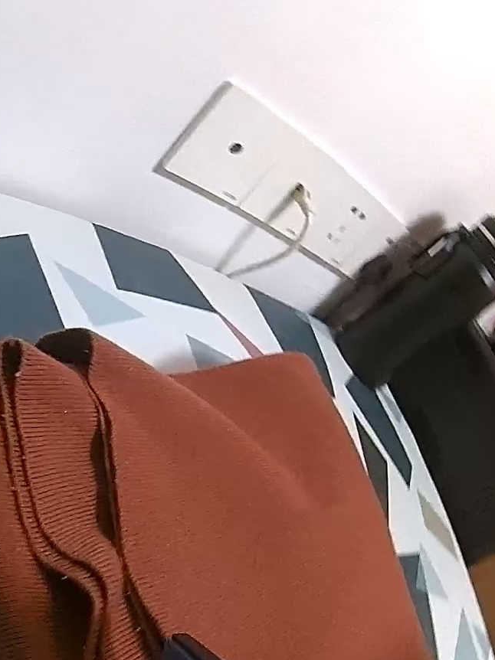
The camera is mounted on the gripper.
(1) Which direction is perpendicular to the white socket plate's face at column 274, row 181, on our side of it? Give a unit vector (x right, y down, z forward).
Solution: (0.41, 0.73, -0.55)
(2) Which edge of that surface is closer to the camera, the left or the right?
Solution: The left edge.
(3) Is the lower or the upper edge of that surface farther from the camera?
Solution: The lower edge.
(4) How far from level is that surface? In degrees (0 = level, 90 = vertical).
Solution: 88°.
